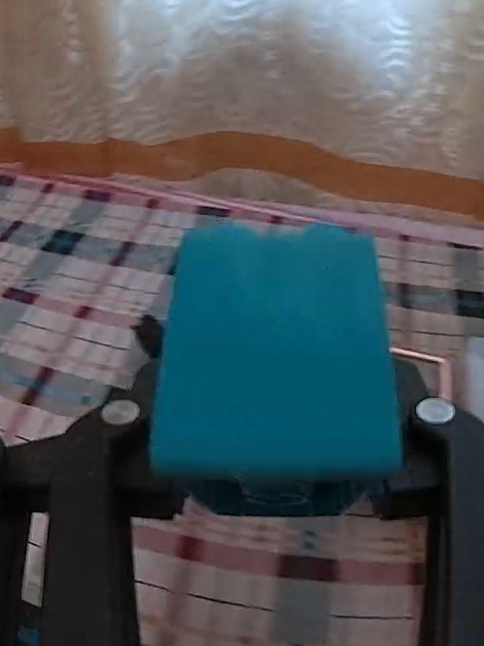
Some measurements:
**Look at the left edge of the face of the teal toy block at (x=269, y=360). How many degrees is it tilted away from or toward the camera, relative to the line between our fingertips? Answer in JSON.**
{"direction": "away", "degrees": 2}

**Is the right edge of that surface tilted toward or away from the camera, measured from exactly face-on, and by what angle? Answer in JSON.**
{"direction": "toward", "degrees": 3}

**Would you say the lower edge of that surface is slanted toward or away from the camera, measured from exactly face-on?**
Toward

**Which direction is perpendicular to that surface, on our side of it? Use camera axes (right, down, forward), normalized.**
x=-0.09, y=-0.45, z=-0.89

